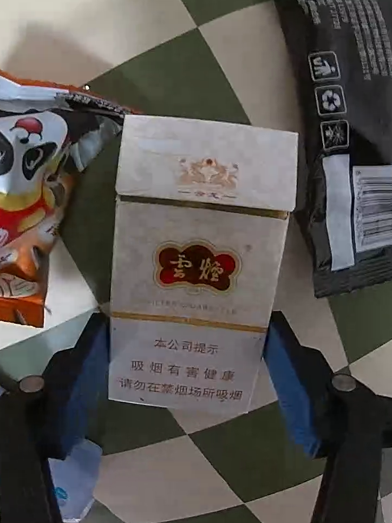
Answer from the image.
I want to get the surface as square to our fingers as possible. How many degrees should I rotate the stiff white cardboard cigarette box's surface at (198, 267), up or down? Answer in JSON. {"turn": "down", "degrees": 1}
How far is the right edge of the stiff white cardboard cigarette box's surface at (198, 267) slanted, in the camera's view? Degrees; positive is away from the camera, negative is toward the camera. 1
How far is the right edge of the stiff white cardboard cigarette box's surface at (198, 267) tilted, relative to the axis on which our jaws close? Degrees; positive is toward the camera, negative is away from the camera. 2
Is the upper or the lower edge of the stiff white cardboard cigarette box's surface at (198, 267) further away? The lower edge
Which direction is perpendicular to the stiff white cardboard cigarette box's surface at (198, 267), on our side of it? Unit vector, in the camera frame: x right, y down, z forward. x=0.00, y=0.33, z=-0.94
